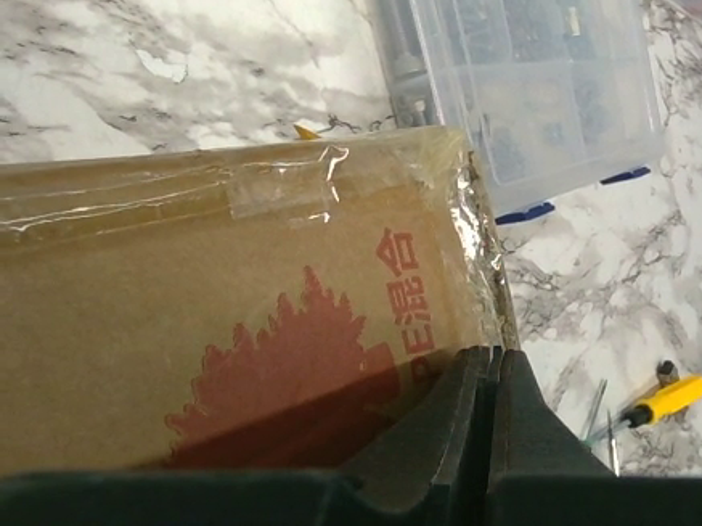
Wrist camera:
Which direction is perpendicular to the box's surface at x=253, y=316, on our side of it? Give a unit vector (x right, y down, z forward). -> [0.57, -0.08, -0.82]
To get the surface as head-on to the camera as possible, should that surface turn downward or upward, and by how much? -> Turn it 1 deg downward
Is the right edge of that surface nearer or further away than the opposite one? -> Further away
